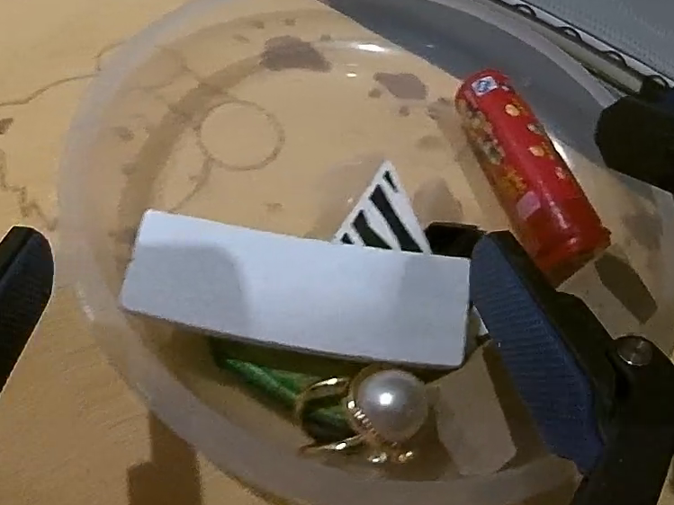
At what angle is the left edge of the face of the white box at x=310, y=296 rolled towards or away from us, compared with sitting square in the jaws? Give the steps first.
Normal (right, down, forward): (0.06, -0.33, -0.94)
Line between the fingertips: (0.99, -0.02, 0.15)
Result: away by 4°
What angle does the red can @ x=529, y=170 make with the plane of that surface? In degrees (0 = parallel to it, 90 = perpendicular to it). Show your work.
Ends: upper x=470, y=74; lower x=582, y=269
Axis, lower to upper (right, down, forward): (-0.29, -0.87, 0.41)
Other normal: (0.06, -0.33, -0.94)
Result: 7°
